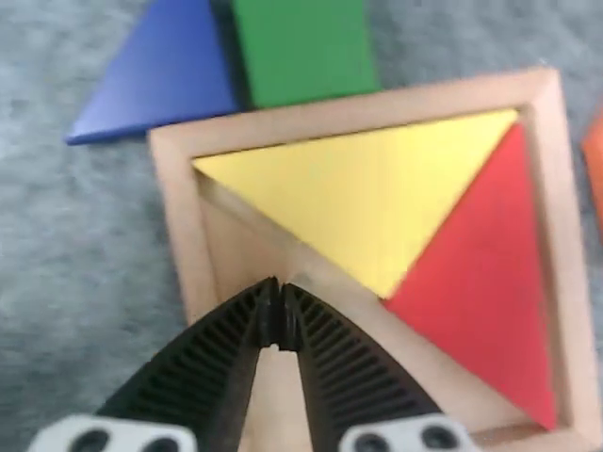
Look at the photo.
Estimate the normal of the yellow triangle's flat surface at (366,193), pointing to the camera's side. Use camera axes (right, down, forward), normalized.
(0.09, 0.02, -1.00)

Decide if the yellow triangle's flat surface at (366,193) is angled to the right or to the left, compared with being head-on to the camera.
right

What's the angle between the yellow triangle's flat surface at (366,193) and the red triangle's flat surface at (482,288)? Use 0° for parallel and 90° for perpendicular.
0 degrees

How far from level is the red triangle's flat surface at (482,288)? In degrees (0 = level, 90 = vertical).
2 degrees

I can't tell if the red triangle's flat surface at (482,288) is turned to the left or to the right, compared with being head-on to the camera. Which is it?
right

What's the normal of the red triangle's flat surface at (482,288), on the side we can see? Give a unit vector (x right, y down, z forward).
(0.09, 0.03, -1.00)

